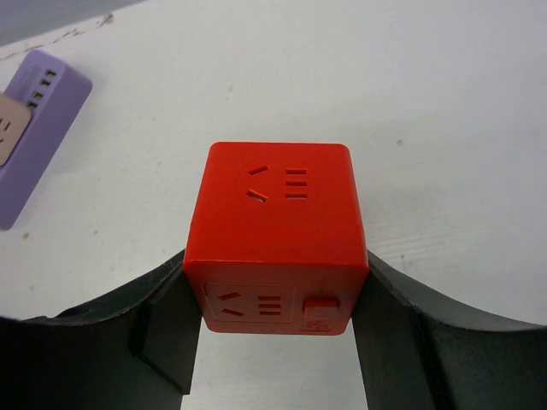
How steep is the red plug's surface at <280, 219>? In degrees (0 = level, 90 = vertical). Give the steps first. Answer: Normal (right, down, forward): [-0.01, -0.64, -0.77]
Up: [-0.22, -0.21, -0.95]
Result: 30°
